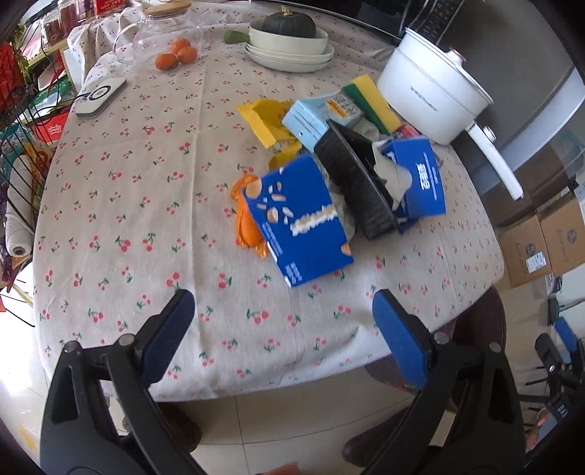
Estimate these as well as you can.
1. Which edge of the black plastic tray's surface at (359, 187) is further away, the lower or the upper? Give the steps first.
Normal (right, down, forward): [-0.79, 0.29, -0.54]
Result: lower
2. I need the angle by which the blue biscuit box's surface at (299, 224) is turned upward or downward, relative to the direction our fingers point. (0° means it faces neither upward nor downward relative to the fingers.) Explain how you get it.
Normal (right, down, forward): [-0.03, 0.29, -0.96]
Fingers: [-0.05, -0.29, 0.95]
Result: 0°
